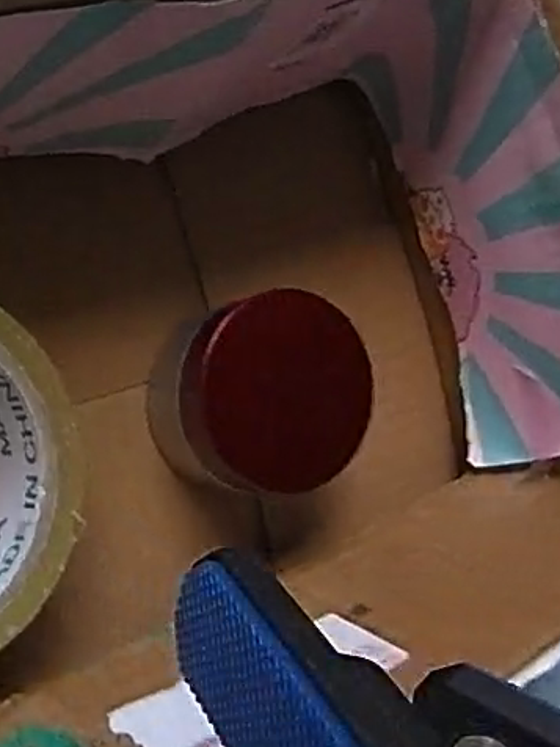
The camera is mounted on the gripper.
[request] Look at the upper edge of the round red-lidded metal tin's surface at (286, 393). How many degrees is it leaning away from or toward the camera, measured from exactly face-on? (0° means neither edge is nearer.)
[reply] 1° away.
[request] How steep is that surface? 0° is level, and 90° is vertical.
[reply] 5°.
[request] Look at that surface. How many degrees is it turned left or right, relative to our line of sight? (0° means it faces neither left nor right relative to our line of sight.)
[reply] 28° right.
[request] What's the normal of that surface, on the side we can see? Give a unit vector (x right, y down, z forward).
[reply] [0.47, -0.04, -0.88]
